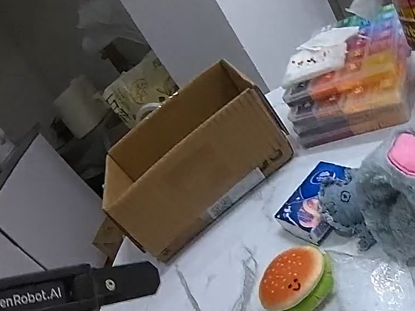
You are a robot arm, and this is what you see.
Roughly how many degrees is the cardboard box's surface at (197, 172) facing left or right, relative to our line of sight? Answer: right by 7 degrees
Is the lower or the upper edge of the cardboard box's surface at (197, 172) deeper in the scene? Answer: lower
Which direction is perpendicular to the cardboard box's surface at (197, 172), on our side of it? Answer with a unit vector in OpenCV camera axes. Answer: (0.13, 0.31, -0.94)
